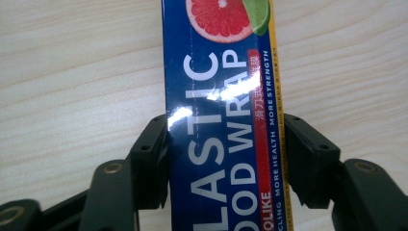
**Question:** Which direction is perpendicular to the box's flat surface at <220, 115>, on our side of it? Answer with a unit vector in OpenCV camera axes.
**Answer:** x=-0.04, y=-0.11, z=-0.99

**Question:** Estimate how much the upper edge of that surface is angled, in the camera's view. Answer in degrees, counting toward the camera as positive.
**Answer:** -6

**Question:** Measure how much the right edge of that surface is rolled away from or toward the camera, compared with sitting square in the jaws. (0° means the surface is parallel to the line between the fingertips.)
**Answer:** 2 deg toward the camera

